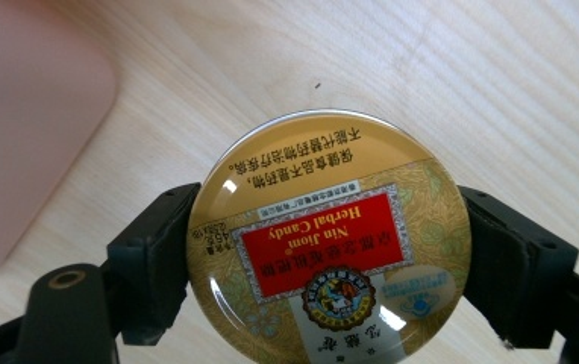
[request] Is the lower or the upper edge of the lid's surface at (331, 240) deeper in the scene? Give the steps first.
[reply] Normal (right, down, forward): x=-0.01, y=0.19, z=-0.98
Result: Lower
